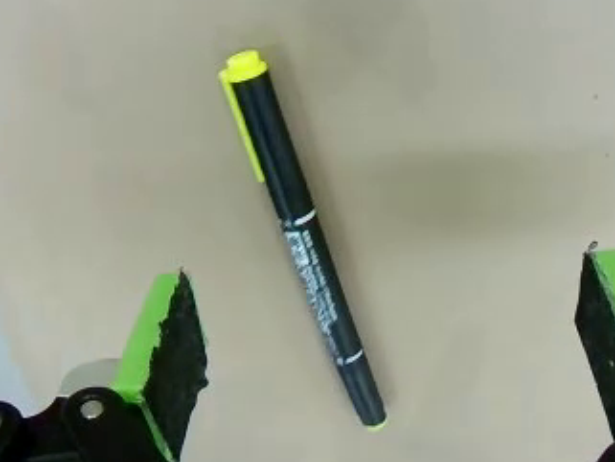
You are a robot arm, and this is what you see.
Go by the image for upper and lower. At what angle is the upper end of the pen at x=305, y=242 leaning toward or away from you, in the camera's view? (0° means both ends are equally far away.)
toward by 30°
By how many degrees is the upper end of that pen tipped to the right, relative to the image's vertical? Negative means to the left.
-21
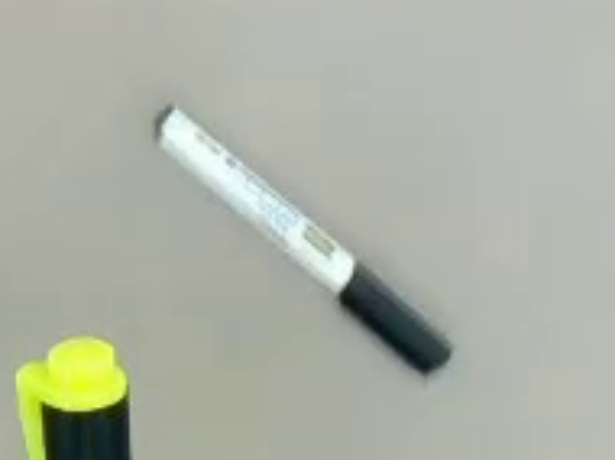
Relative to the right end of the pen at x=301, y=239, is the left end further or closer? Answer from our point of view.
closer
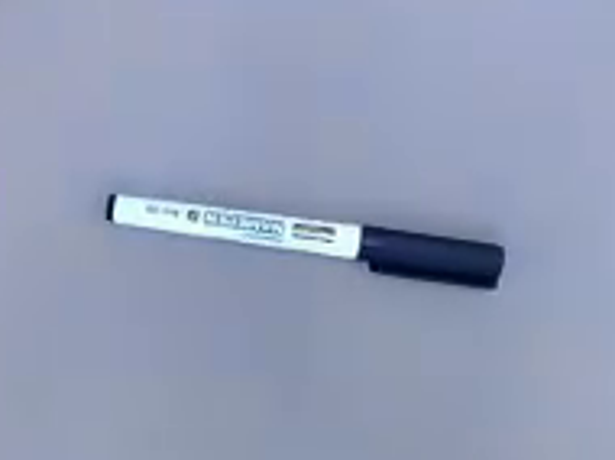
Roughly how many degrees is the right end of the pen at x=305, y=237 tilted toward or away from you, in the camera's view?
0°
